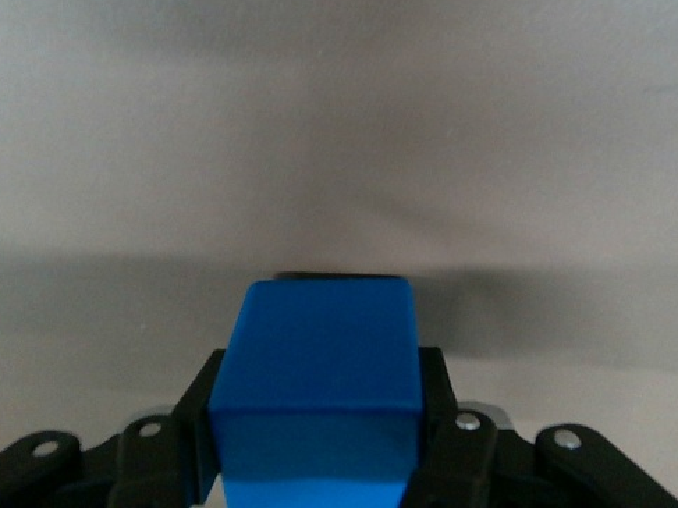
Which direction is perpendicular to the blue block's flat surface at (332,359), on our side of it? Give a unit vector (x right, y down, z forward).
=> x=-0.07, y=-0.83, z=-0.56
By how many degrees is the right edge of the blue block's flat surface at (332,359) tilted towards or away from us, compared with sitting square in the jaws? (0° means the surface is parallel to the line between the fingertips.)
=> Towards by 2 degrees.
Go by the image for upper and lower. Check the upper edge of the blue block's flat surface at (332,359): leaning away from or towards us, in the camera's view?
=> Away.
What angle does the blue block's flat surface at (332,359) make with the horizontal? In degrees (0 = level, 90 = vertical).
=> 89 degrees.
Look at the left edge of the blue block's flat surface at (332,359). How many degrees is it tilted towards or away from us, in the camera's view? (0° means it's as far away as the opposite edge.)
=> Away by 7 degrees.
